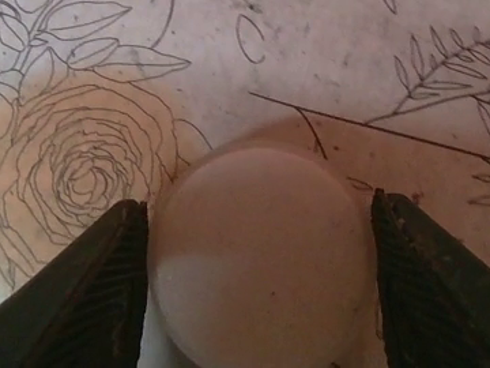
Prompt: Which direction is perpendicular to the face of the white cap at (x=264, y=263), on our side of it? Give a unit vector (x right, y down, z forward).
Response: x=-0.01, y=-0.03, z=-1.00

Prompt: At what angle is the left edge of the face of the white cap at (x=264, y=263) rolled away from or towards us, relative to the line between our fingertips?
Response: 1° towards us.

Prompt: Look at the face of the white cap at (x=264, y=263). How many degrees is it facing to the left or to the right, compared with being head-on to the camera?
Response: 2° to the right.

